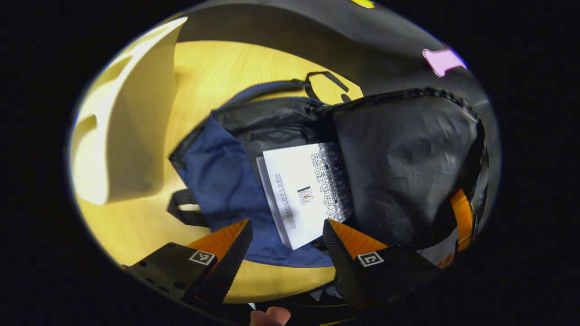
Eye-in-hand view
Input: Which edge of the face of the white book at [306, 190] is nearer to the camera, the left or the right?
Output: Left
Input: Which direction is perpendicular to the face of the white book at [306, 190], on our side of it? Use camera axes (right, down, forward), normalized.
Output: [0.46, -0.14, -0.87]
